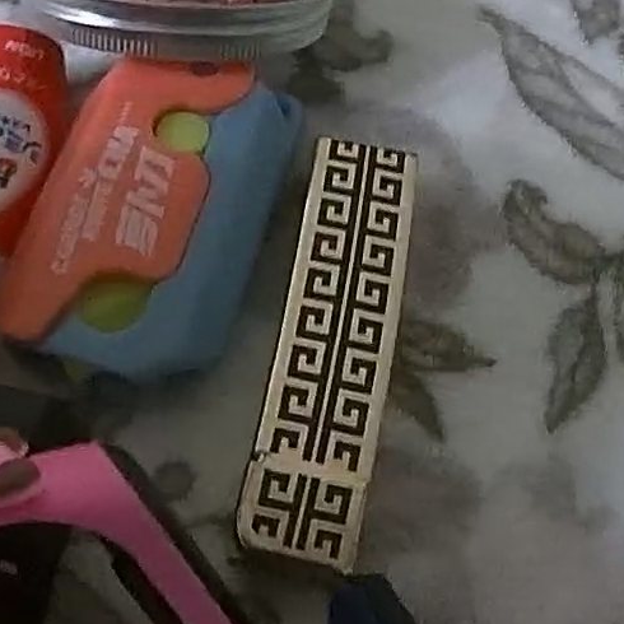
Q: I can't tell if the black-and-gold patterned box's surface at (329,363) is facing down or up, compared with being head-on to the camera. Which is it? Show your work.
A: Normal (right, down, forward): [0.11, -0.39, -0.91]
Result: up
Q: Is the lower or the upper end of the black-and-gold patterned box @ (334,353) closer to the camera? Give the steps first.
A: Ends: lower (287,562); upper (367,142)
Axis, upper to lower (right, down, forward): [-0.18, 0.90, -0.41]
Result: lower
